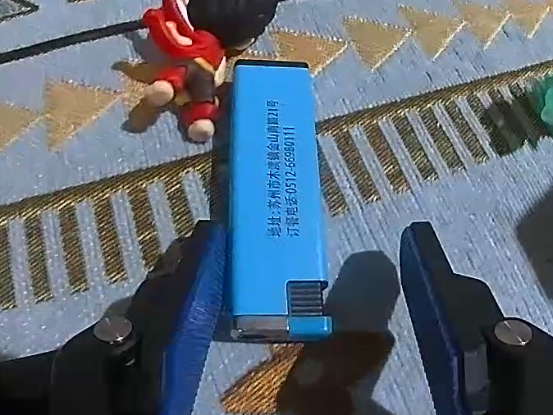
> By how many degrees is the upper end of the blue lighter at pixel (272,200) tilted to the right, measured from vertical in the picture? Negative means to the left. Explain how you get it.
Ends: upper (276,59); lower (270,341)
Result: 1
